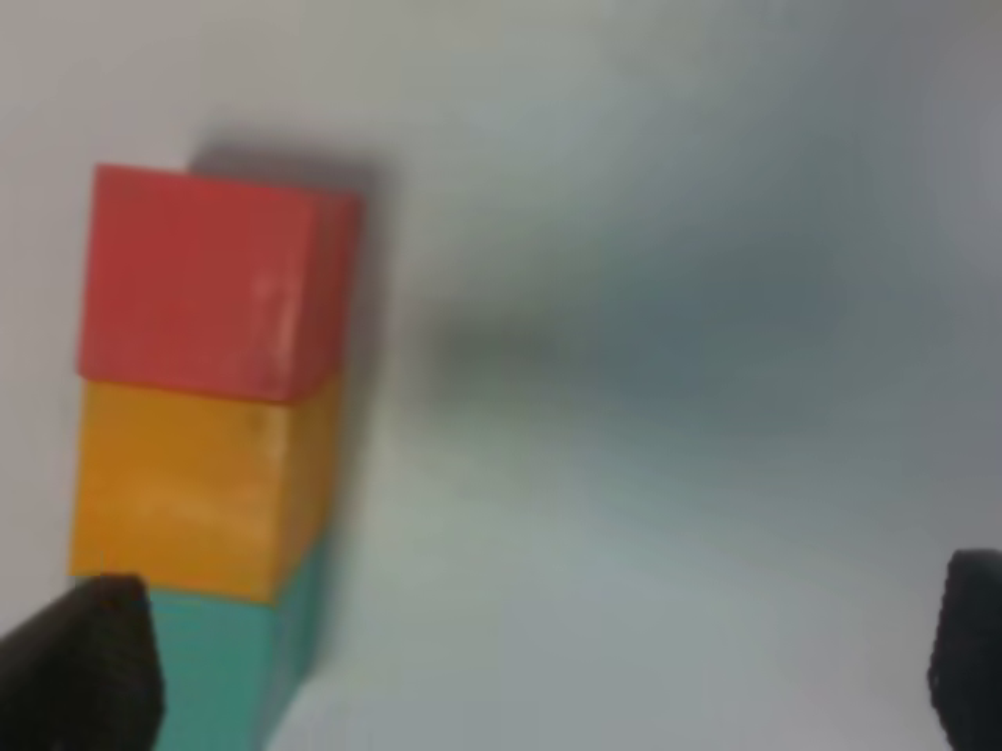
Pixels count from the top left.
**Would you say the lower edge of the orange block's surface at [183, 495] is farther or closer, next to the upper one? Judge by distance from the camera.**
farther

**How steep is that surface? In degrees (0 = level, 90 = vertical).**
3°

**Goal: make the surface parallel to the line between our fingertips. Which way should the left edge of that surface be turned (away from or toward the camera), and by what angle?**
turn it toward the camera by 4°

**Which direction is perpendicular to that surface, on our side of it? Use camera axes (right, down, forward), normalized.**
[-0.04, 0.11, -0.99]

